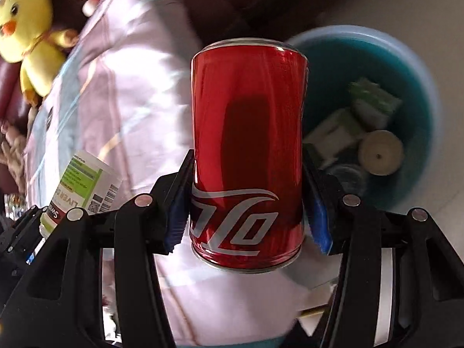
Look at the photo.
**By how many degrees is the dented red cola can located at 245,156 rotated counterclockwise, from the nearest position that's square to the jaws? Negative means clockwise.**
-1

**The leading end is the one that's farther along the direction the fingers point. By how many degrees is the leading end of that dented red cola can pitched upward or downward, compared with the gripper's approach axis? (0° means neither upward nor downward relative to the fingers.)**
67° up

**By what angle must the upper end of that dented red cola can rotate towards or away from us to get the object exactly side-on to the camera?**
turn it 8° away from us

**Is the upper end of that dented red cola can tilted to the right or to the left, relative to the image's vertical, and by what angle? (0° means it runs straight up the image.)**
1° right

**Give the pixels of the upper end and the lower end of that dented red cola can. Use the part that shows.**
247,38 and 243,273

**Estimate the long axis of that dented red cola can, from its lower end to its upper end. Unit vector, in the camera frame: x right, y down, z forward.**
x=0.01, y=-0.98, z=-0.18

